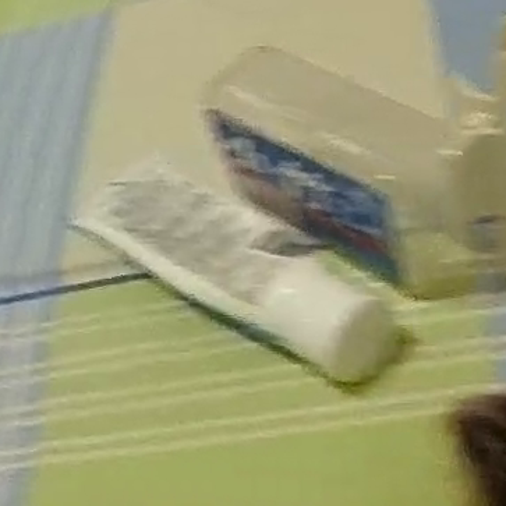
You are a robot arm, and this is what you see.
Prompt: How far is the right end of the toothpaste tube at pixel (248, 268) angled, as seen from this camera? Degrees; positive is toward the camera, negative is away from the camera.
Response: 48

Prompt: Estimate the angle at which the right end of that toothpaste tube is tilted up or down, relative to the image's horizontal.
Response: Down by 32°

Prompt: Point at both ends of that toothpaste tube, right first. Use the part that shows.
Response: (396, 363) and (98, 178)

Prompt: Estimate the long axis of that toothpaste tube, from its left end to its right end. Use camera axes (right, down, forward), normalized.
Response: [0.59, 0.35, -0.73]

